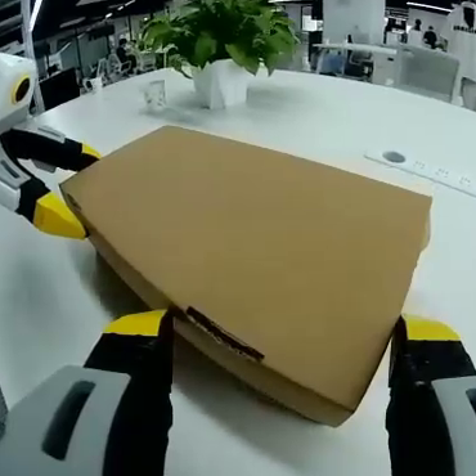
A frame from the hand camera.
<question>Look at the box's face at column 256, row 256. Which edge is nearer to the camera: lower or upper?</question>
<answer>Lower</answer>
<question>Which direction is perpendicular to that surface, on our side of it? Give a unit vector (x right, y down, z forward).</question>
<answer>[-0.14, -0.70, -0.70]</answer>
